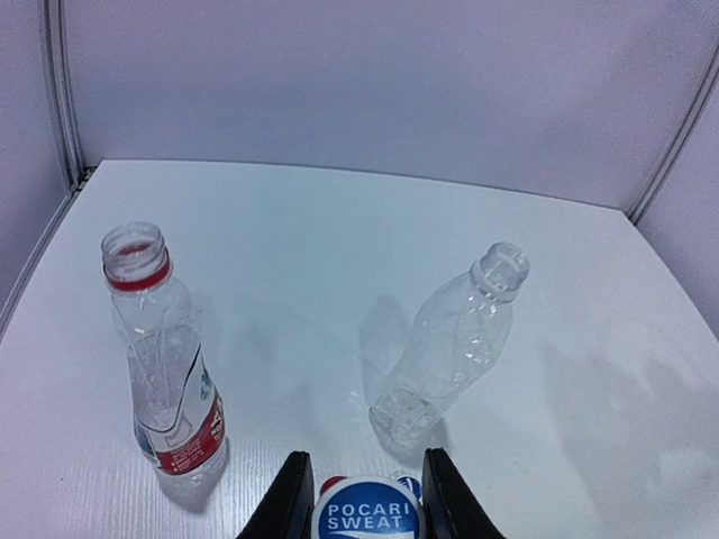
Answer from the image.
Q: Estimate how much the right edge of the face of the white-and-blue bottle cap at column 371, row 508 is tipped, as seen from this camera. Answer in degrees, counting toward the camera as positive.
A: -6
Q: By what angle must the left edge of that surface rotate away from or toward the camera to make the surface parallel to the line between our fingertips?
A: Turn it away from the camera by 4 degrees
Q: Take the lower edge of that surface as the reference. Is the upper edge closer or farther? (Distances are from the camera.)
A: Farther
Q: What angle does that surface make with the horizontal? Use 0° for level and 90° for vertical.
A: 6 degrees
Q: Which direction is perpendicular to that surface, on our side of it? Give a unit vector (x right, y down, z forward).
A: [0.07, -0.70, -0.71]
